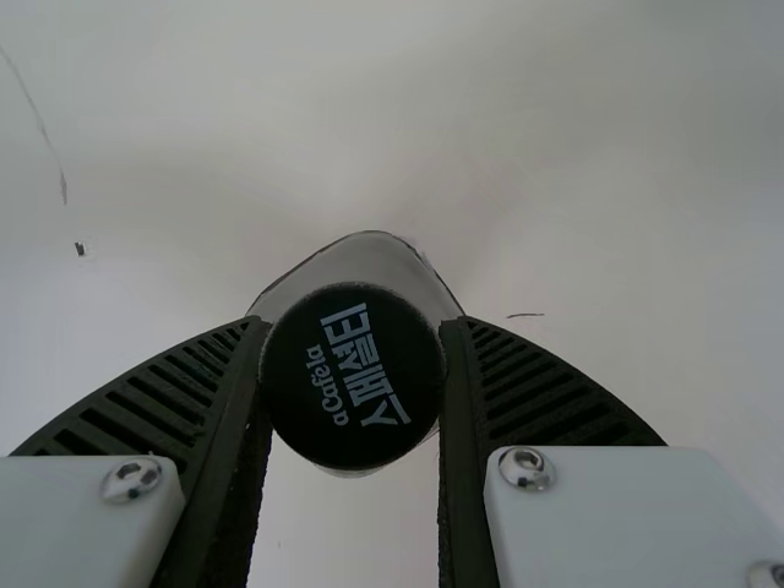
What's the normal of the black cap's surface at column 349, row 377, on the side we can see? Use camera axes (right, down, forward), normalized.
(0.03, 0.10, -0.99)
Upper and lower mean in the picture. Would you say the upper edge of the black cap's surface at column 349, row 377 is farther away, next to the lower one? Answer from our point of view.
no
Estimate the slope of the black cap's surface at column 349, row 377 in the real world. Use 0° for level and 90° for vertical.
10°
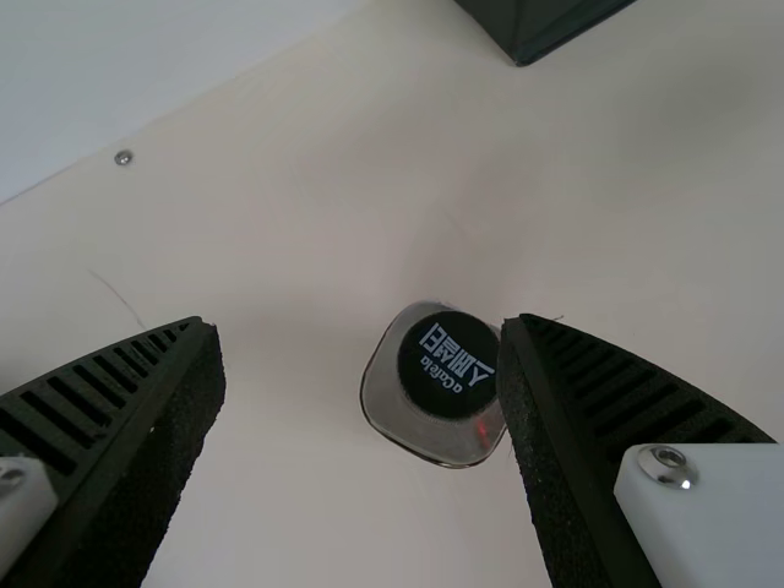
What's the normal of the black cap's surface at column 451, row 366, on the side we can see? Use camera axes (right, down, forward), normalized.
(0.00, -0.25, -0.97)
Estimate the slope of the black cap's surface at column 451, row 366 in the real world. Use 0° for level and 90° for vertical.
2°
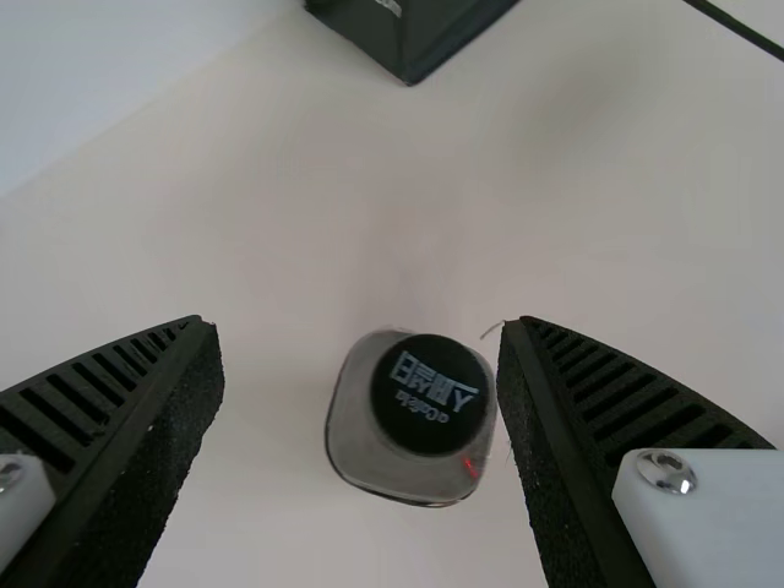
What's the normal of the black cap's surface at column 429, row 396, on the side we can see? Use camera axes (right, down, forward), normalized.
(0.10, -0.33, -0.94)
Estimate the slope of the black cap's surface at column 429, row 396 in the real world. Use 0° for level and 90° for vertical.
2°
